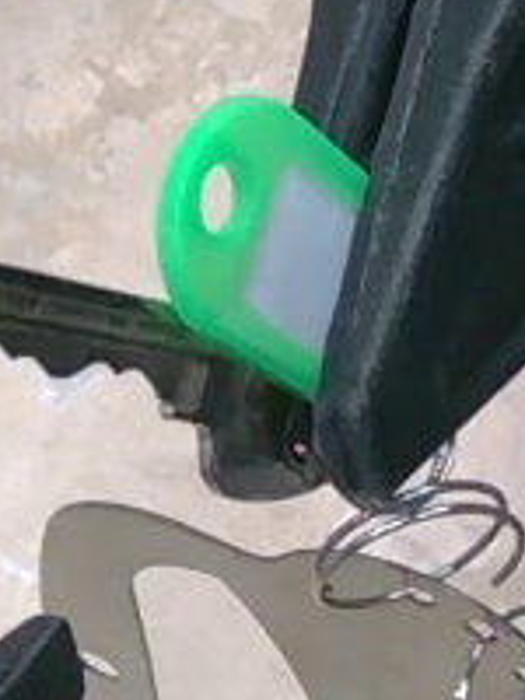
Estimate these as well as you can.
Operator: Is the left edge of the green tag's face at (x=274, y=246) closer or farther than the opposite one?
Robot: closer
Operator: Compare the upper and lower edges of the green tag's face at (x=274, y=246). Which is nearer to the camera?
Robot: upper
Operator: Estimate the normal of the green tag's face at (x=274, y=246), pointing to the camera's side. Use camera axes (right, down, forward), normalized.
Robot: (0.77, 0.15, -0.62)
